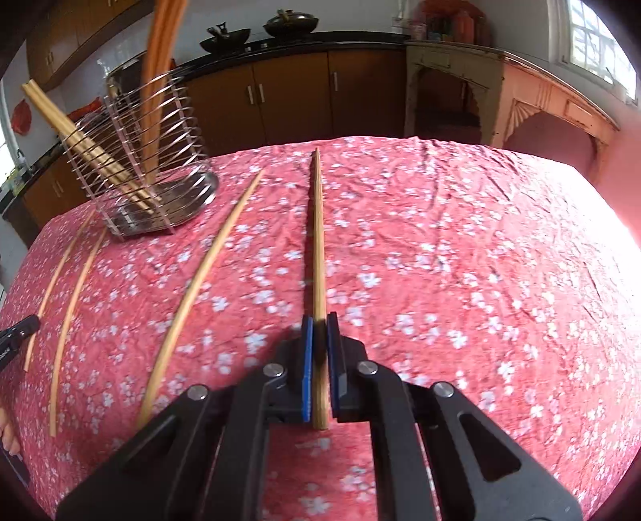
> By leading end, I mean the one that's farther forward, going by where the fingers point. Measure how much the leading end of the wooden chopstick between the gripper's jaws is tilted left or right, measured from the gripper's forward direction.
1° left
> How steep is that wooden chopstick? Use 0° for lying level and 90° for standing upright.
0°
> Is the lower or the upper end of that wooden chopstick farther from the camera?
upper
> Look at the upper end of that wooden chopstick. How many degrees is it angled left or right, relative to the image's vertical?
1° left
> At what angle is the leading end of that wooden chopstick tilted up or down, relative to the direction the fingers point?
35° up
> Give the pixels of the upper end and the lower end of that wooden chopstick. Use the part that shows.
(317, 147) and (320, 429)
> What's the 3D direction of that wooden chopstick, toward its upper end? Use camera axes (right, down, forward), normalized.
[-0.01, -0.76, 0.64]
